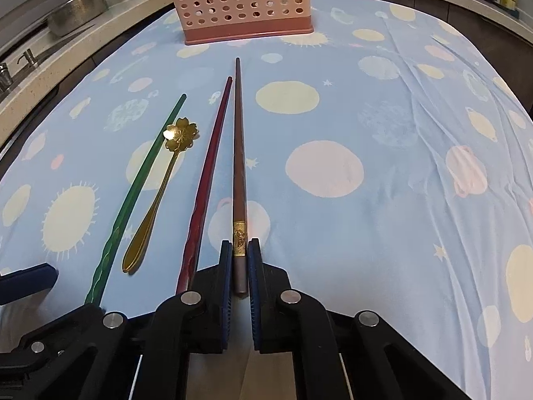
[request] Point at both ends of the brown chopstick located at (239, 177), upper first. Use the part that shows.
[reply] (238, 57) and (240, 296)
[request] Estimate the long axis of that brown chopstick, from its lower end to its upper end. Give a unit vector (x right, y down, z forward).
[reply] x=-0.07, y=-0.82, z=0.56
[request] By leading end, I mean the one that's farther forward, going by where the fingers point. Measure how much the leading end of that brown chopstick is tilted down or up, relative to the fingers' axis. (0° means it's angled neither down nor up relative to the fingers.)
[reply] Up by 38°
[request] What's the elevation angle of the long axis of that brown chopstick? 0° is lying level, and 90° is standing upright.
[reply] 2°
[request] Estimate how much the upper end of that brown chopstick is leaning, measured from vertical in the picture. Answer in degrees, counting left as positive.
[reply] 1
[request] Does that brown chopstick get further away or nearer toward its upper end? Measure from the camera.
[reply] Further away
